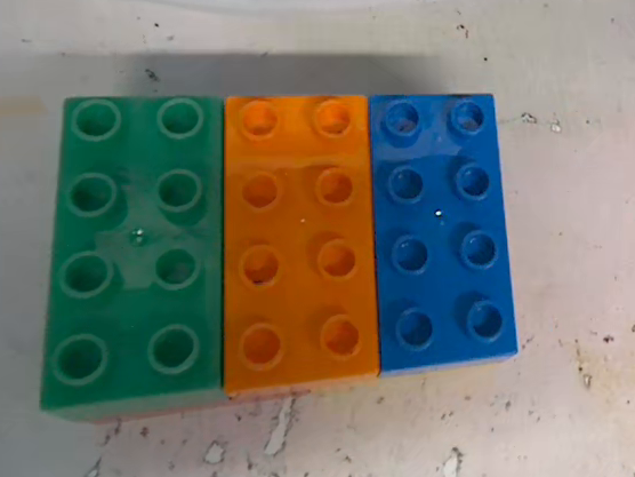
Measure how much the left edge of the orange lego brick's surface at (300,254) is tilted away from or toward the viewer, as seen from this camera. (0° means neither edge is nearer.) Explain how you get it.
Normal (right, down, forward): x=-0.03, y=-0.23, z=-0.97
Result: away by 3°
